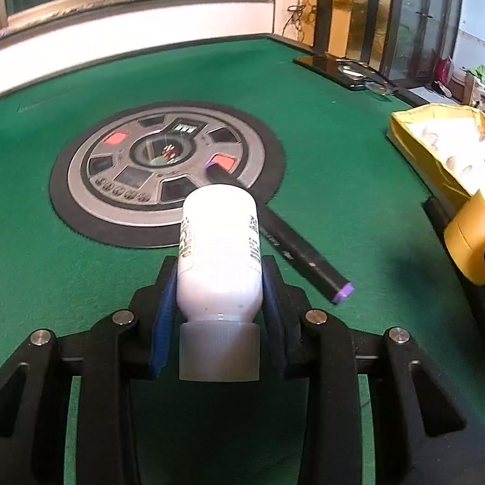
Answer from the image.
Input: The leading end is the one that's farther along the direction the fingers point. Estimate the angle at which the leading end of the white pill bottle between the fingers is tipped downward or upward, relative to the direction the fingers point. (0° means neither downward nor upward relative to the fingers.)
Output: 41° up
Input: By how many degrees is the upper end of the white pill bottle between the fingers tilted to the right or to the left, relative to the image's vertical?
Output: 2° right
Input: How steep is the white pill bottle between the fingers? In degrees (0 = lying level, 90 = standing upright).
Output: 13°
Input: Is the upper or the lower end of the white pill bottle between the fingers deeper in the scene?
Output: upper
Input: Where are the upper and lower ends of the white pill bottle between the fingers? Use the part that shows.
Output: (223, 184) and (216, 382)
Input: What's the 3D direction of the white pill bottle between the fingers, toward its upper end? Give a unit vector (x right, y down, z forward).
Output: (0.00, -0.92, 0.40)
